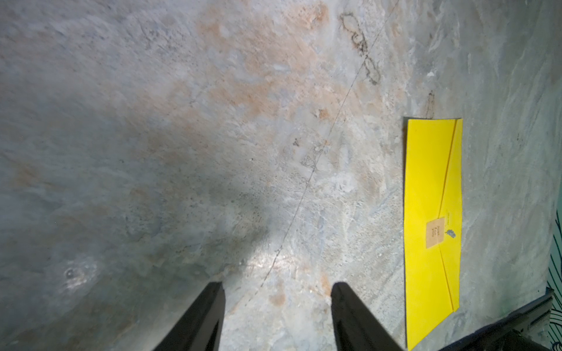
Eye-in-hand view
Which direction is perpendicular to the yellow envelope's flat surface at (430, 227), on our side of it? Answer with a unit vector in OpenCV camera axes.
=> [0.45, 0.05, -0.89]
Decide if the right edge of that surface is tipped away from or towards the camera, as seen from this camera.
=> Away from the camera
